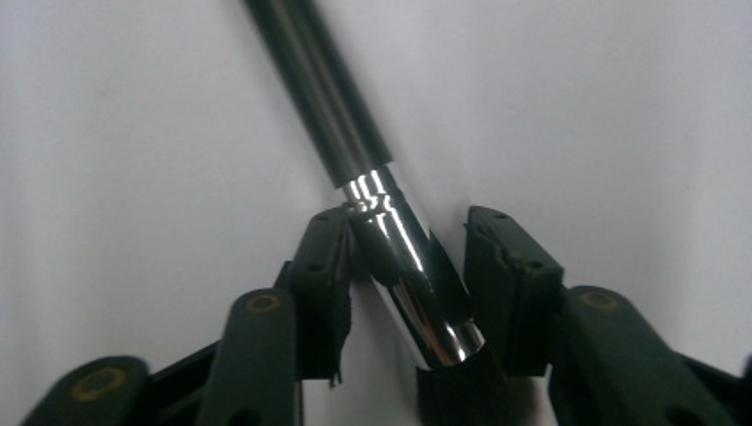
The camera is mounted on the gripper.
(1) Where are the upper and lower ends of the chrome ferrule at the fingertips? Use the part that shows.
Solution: (x=363, y=174) and (x=457, y=363)
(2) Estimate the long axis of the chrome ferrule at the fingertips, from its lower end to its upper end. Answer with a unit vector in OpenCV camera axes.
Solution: (-0.44, -0.90, -0.04)
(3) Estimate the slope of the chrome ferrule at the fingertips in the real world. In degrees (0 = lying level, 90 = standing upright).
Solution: 4 deg.
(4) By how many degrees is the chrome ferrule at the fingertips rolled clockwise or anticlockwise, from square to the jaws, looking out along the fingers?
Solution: 28 deg anticlockwise.
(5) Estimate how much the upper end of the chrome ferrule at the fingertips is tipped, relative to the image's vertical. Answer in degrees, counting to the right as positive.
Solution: -26
